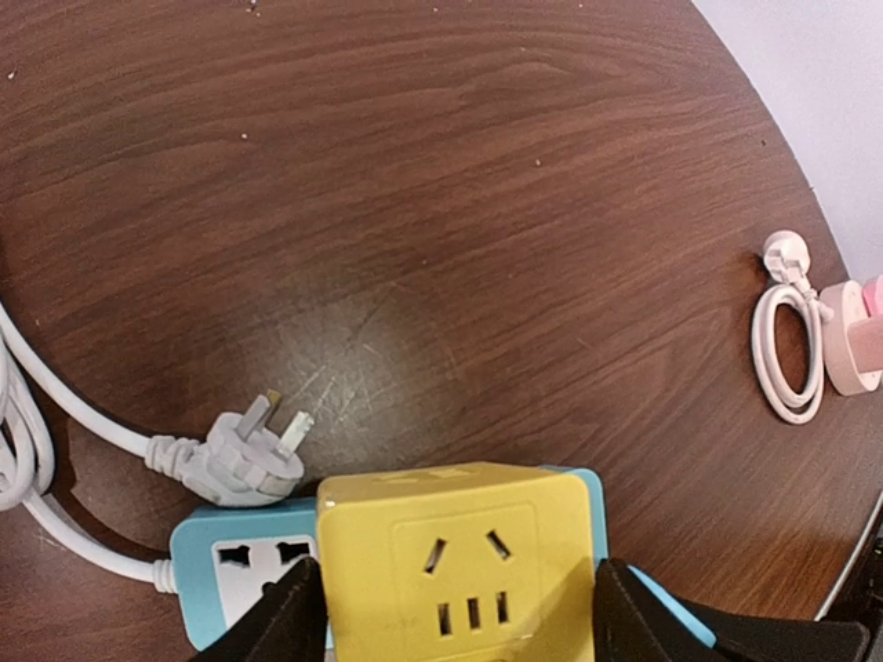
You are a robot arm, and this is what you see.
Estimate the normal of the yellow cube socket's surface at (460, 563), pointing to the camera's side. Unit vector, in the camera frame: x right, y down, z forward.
[0.24, -0.20, -0.95]
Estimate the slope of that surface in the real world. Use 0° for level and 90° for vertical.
5°
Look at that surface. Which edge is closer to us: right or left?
left
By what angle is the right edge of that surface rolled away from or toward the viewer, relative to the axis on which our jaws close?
away by 16°
